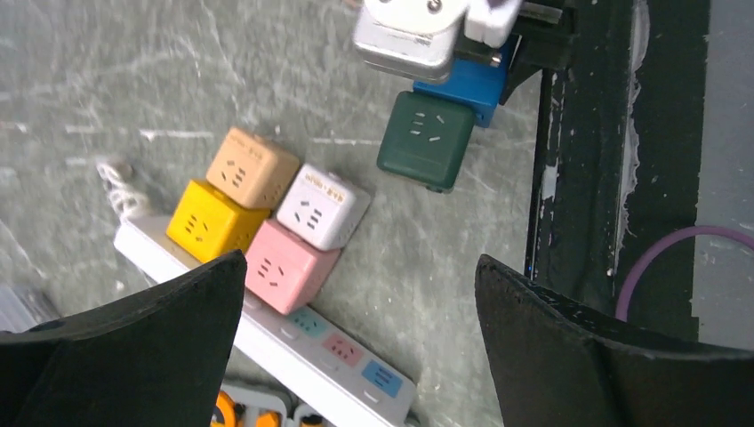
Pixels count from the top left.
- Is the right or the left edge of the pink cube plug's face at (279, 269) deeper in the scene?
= left
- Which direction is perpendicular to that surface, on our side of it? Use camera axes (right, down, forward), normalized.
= [-0.25, -0.03, -0.97]
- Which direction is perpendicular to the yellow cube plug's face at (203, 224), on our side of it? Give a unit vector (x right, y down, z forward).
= [-0.26, 0.00, -0.97]
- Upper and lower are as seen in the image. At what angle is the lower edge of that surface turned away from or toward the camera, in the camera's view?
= 2 degrees away
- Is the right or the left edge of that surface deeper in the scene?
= left
